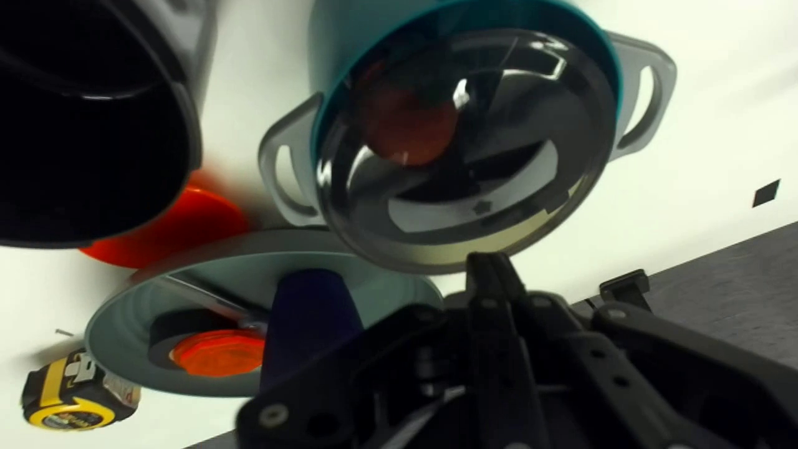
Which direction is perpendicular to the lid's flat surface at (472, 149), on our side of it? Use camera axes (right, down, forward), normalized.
(0.12, 0.73, -0.68)
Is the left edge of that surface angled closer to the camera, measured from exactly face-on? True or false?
true
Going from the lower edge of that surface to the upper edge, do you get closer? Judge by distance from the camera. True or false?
true
